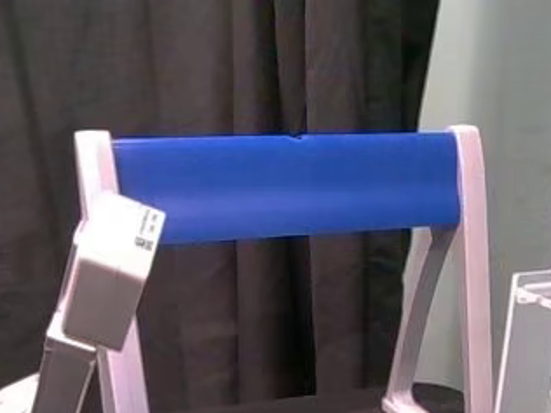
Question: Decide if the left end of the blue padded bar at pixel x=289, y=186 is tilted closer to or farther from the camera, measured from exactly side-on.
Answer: closer to the camera

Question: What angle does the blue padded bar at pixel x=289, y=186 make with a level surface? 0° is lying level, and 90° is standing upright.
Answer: 1 degree

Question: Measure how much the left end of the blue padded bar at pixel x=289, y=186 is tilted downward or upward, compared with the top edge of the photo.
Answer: downward by 3 degrees

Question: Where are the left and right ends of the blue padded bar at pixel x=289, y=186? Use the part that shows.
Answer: x=118, y=194 and x=461, y=179

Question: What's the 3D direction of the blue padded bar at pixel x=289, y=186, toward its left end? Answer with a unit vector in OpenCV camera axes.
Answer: (-0.95, 0.05, -0.32)

